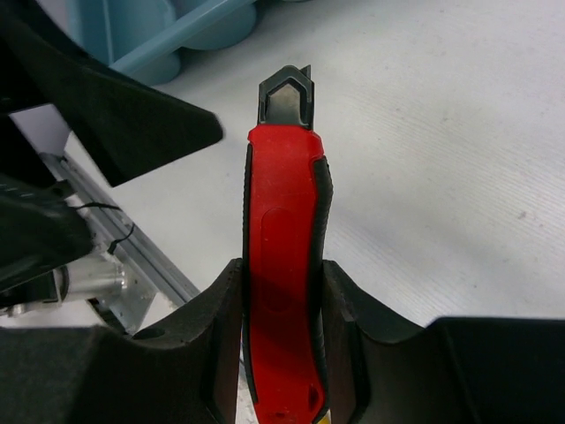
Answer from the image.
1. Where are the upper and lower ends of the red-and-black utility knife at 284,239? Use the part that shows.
286,65 and 282,423
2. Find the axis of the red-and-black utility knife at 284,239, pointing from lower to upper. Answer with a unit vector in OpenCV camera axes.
x=0.01, y=-0.99, z=-0.14
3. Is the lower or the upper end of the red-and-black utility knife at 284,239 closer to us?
upper
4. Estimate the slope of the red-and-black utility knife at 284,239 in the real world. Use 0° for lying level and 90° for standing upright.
8 degrees
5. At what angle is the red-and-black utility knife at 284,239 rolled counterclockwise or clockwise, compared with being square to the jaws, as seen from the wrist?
2 degrees CW
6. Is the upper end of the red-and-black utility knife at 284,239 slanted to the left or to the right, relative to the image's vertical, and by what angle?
1 degree right
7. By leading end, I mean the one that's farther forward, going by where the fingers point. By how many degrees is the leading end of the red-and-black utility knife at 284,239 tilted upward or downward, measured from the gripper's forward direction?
50 degrees up
